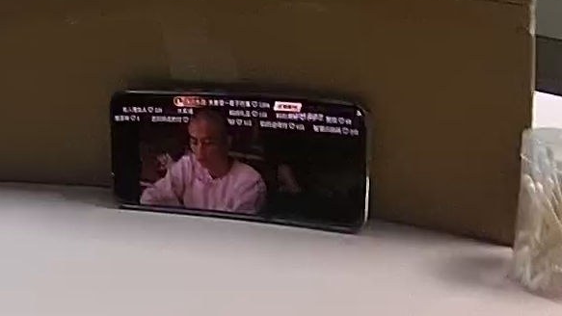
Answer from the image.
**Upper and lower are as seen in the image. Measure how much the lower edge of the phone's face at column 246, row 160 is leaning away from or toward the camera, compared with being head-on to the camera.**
2 degrees away

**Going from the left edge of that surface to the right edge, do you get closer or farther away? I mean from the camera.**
closer

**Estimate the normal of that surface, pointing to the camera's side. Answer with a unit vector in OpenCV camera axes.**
x=-0.20, y=0.03, z=-0.98

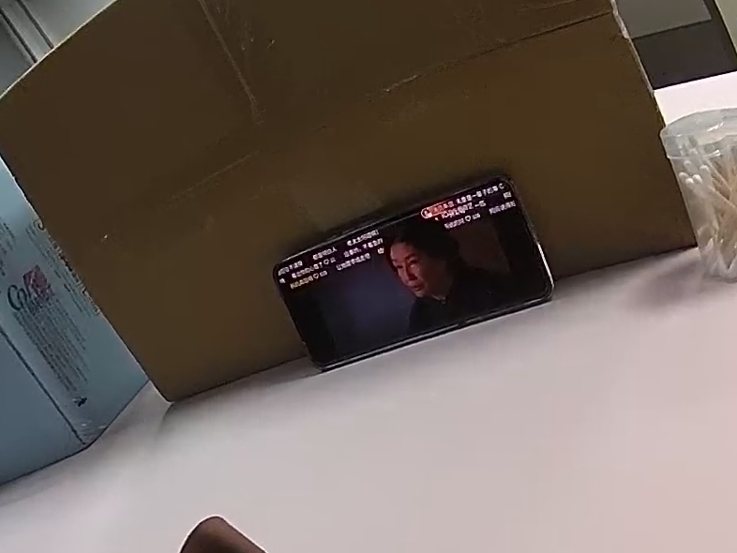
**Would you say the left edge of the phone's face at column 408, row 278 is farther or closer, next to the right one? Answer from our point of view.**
farther

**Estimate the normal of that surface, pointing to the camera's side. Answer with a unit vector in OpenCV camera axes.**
x=-0.29, y=0.15, z=-0.95

